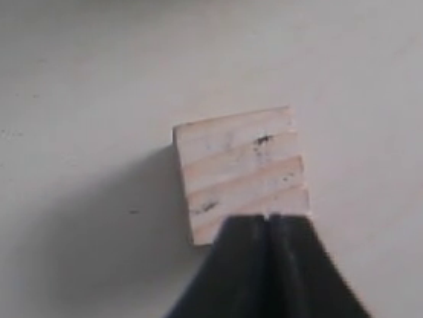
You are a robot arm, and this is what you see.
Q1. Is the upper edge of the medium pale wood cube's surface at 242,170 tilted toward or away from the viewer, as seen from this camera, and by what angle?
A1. 6 deg away from the viewer

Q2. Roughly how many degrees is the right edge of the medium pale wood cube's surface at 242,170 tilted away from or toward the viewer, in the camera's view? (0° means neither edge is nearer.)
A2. 6 deg away from the viewer

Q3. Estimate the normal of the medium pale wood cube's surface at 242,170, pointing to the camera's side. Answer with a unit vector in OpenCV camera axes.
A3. (0.06, -0.12, -0.99)

